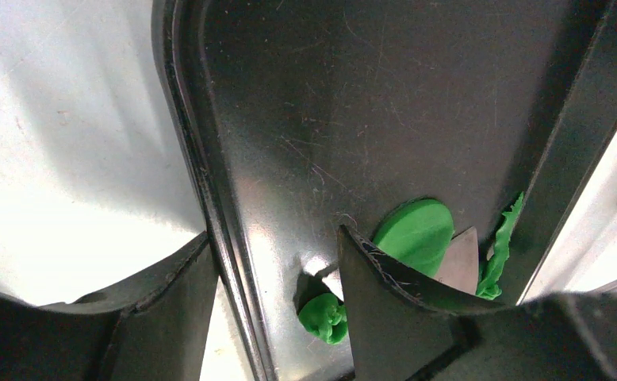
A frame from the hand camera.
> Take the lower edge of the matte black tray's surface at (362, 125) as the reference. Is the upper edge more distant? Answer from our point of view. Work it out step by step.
Normal (right, down, forward): x=0.47, y=0.51, z=-0.72
Result: No.
